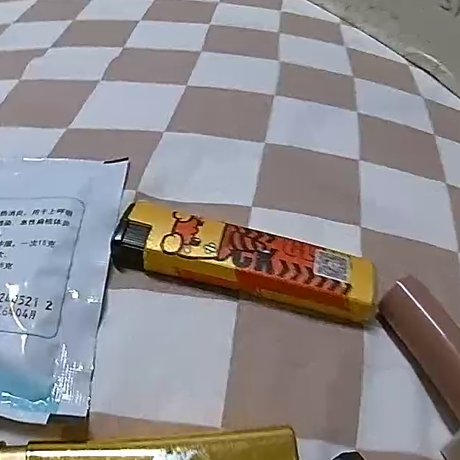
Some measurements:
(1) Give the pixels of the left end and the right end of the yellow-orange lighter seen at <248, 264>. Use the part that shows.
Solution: <116, 232> and <378, 301>
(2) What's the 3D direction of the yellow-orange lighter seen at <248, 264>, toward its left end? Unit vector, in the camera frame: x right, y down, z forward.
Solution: x=-0.97, y=-0.24, z=0.05
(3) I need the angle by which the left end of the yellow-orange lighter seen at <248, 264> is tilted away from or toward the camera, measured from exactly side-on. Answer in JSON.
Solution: {"direction": "none", "degrees": 0}
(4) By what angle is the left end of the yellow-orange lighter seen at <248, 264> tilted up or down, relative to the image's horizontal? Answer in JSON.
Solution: {"direction": "up", "degrees": 15}
